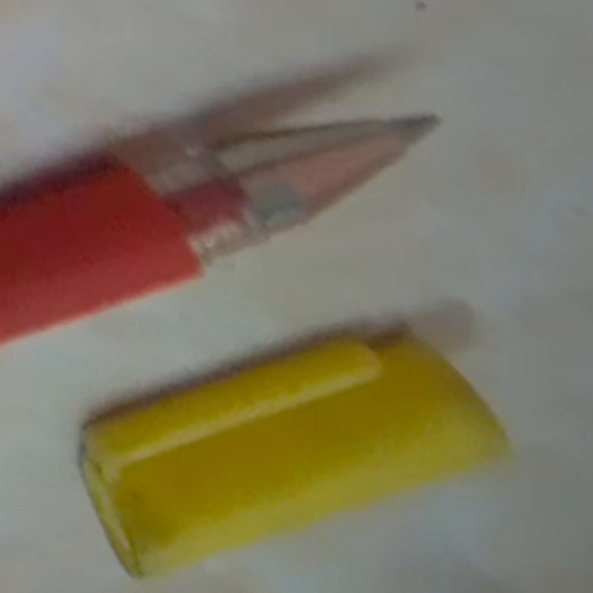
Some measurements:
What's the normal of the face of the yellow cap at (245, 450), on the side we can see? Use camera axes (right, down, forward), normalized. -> x=0.26, y=0.06, z=-0.96
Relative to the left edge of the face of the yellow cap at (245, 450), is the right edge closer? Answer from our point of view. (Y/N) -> N
